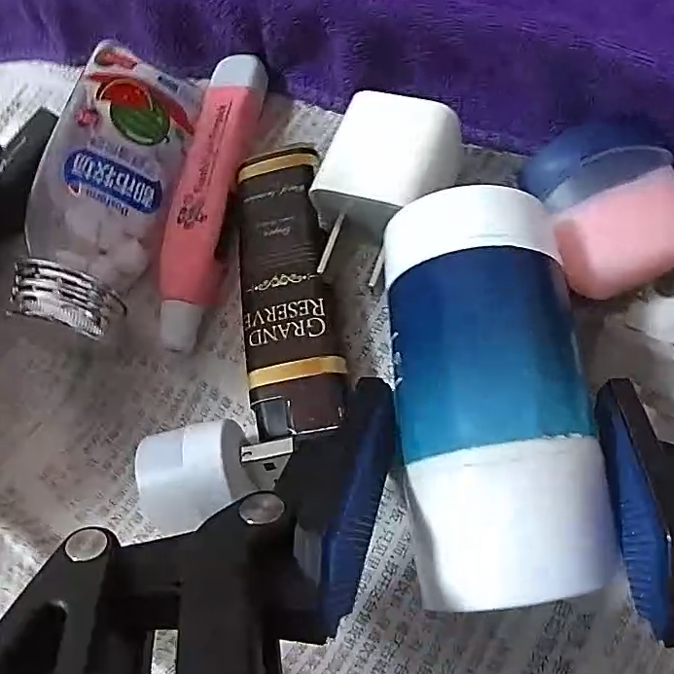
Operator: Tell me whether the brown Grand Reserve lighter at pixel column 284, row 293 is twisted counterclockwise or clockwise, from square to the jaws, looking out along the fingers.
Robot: Counterclockwise
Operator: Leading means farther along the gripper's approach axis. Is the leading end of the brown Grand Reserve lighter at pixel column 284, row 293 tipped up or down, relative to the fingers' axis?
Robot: Up
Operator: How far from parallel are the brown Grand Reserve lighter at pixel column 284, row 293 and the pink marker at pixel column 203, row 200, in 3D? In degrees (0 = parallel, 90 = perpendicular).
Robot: 17 degrees
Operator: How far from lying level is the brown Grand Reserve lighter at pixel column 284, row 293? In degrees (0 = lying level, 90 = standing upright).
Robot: 1 degree
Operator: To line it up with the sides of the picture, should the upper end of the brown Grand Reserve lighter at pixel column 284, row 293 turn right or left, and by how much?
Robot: Turn it right by 7 degrees
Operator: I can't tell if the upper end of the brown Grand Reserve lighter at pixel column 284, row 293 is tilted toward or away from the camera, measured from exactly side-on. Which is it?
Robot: Away
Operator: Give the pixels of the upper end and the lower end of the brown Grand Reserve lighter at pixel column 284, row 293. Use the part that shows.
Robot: column 271, row 148 and column 305, row 438
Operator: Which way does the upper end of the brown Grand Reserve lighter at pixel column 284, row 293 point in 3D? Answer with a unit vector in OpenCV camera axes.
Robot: (-0.15, -0.92, 0.37)
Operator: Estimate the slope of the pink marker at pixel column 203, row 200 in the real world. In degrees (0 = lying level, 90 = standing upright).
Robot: 2 degrees
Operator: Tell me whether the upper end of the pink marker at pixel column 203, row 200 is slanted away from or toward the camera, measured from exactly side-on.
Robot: Away
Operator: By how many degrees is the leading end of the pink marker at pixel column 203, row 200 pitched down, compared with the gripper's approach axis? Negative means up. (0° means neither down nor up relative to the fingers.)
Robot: -50
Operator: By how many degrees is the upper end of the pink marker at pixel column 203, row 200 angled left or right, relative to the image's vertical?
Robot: Right by 14 degrees
